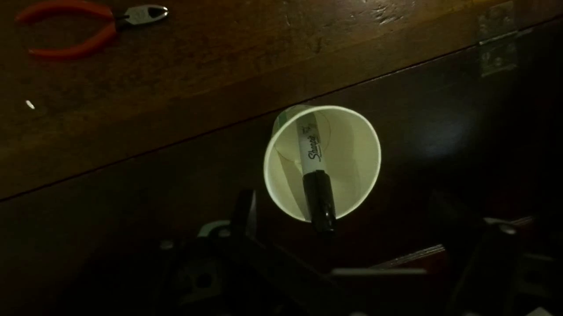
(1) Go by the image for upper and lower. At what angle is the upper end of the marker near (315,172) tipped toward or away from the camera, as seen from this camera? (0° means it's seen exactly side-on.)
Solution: Away from the camera by 37°.
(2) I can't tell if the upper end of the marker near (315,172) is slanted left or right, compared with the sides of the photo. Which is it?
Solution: Left.
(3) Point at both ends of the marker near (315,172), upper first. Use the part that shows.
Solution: (306,114) and (324,232)
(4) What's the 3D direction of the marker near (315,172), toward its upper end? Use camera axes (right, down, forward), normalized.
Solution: [-0.06, -0.78, 0.63]
